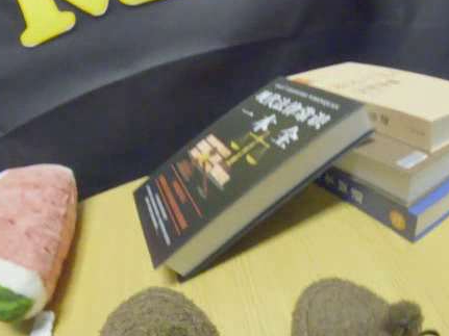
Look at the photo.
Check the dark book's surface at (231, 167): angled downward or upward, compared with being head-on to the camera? Up.
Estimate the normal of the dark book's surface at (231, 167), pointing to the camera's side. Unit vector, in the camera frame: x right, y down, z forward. (-0.56, -0.62, -0.55)
